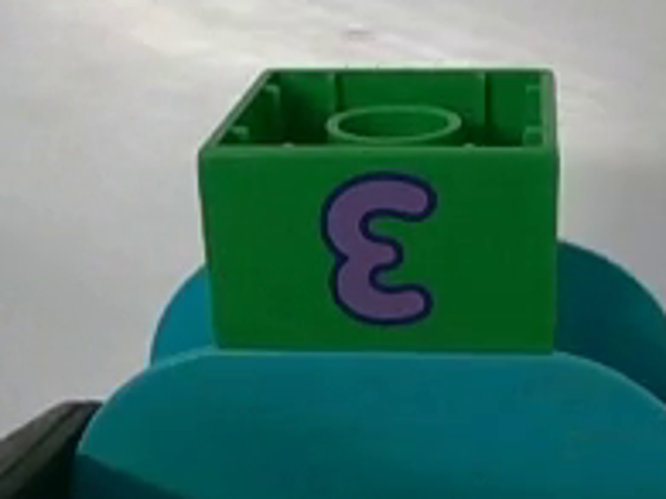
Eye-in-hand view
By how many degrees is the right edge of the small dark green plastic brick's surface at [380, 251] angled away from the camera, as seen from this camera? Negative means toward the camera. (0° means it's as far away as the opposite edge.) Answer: -5
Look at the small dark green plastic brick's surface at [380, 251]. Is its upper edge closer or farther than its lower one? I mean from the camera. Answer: Closer.
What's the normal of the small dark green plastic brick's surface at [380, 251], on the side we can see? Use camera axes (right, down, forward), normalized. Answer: [-0.12, 0.34, -0.93]
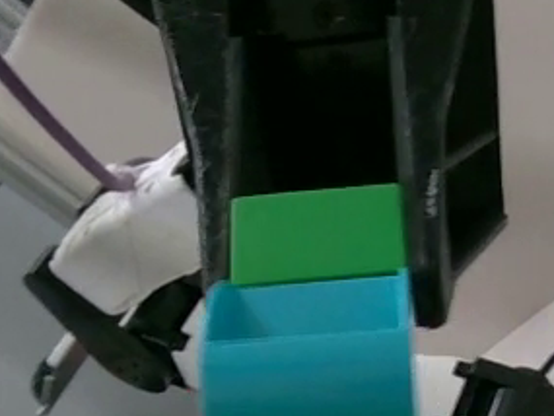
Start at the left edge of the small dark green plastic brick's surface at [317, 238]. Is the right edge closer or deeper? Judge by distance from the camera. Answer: Closer.
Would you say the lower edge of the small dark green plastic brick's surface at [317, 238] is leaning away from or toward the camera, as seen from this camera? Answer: Toward the camera.
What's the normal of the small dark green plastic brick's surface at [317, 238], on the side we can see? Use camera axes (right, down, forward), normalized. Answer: [-0.19, -0.63, -0.75]
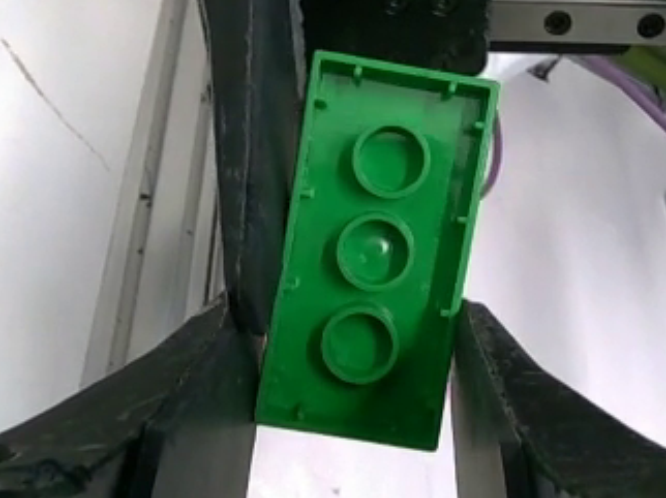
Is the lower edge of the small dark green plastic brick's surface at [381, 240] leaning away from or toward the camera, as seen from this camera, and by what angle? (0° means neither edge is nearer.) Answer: 1° toward the camera.
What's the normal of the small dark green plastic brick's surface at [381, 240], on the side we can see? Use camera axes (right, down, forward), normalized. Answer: [-0.02, -0.01, -1.00]
